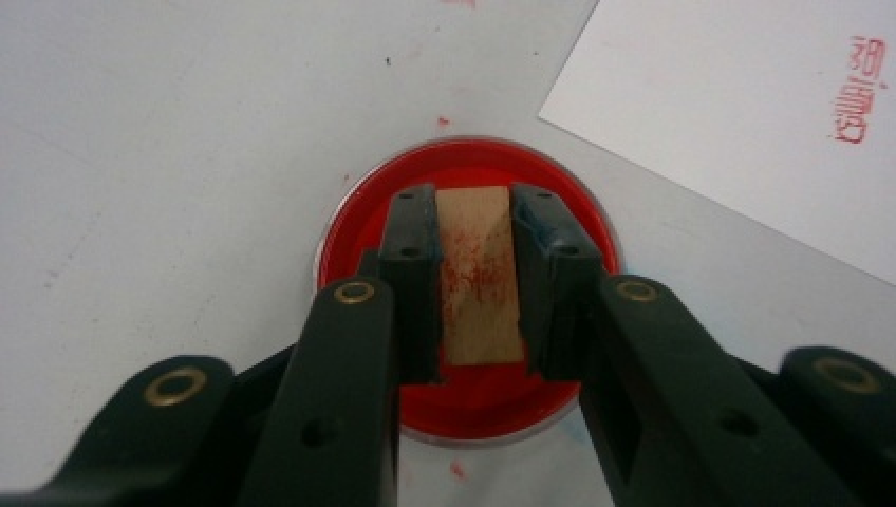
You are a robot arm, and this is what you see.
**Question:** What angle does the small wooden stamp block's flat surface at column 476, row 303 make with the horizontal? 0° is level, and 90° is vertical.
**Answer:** 9°

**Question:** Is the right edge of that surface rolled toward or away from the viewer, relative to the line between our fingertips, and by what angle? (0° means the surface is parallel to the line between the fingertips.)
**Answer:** 0°

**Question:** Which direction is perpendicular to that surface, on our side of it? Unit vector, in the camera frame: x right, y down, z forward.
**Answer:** x=0.00, y=-0.05, z=-1.00

